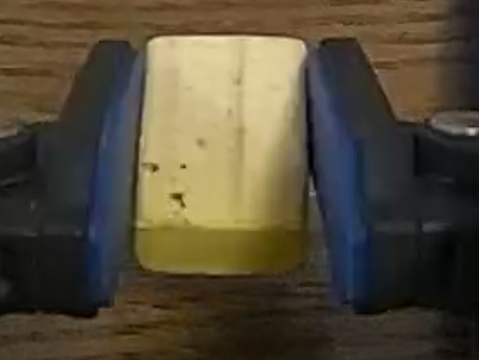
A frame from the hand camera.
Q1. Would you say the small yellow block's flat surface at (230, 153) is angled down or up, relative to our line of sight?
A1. Up.

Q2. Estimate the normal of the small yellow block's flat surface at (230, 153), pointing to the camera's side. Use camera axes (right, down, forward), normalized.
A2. [0.01, -0.46, -0.89]

